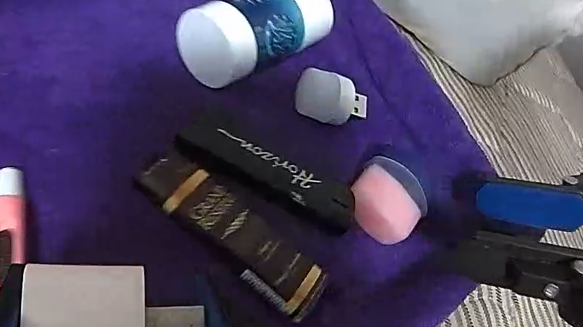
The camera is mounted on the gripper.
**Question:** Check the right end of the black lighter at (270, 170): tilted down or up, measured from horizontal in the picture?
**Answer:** down

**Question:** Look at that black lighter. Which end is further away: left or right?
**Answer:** right

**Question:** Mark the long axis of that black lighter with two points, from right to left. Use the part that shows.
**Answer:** (355, 220) and (184, 121)

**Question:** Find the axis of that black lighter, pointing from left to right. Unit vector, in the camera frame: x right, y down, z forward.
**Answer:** [0.85, 0.49, 0.18]

